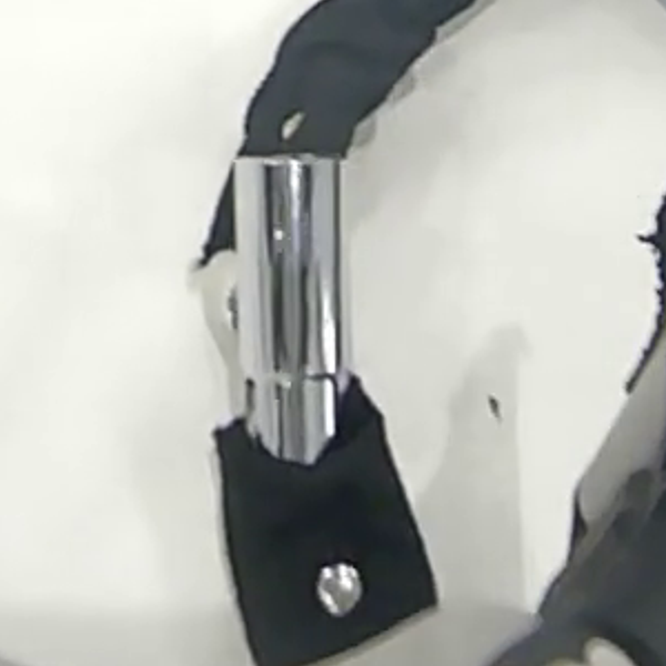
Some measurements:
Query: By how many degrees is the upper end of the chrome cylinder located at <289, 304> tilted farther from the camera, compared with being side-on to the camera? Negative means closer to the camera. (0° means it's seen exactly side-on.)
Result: -6
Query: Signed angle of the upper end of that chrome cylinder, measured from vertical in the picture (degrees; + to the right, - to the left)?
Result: -1
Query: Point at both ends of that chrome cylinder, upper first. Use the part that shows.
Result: <286, 156> and <291, 462>
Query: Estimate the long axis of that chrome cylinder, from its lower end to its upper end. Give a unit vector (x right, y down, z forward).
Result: x=-0.01, y=-0.99, z=-0.13
